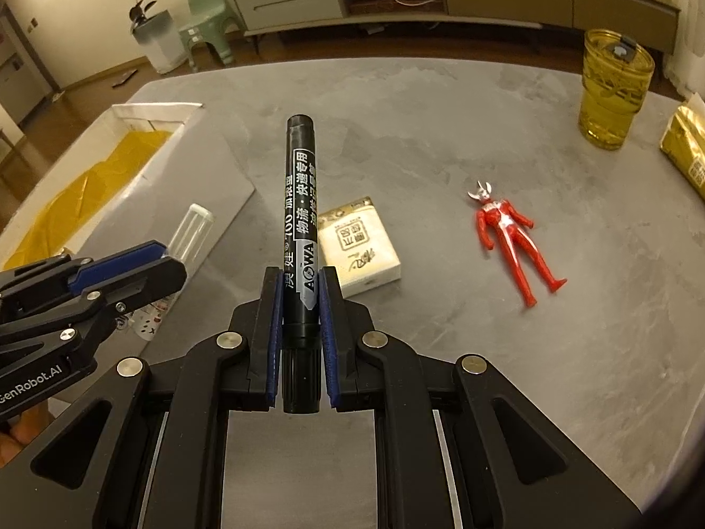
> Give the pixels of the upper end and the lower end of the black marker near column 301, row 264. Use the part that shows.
column 300, row 114 and column 301, row 413
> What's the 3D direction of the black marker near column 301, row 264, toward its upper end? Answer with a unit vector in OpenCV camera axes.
x=-0.07, y=-0.94, z=0.33
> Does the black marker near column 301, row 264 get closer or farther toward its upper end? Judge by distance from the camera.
farther
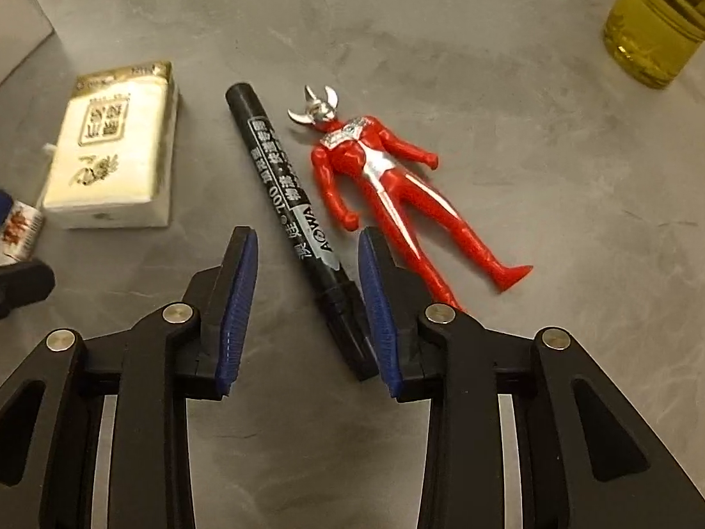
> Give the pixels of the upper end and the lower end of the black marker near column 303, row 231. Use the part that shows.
column 234, row 84 and column 376, row 375
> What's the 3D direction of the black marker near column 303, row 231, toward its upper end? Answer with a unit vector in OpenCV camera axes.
x=-0.45, y=-0.87, z=0.20
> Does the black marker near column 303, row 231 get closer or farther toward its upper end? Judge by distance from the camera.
farther
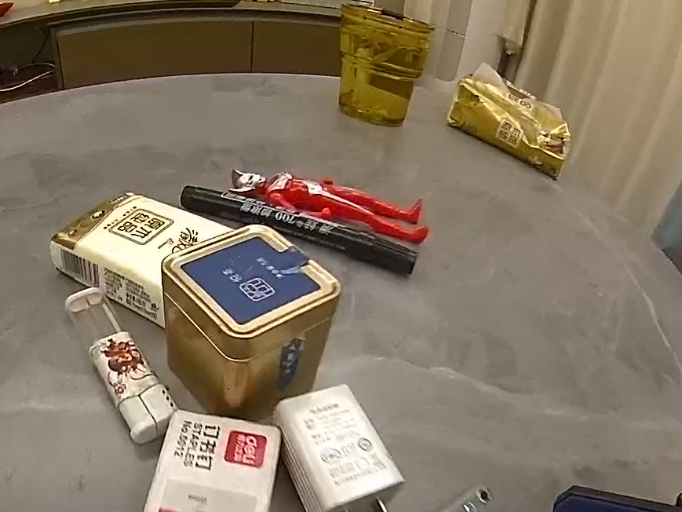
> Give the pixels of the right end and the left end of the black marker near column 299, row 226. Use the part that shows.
column 414, row 266 and column 180, row 195
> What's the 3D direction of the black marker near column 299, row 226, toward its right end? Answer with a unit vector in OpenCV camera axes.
x=0.95, y=0.31, z=-0.06
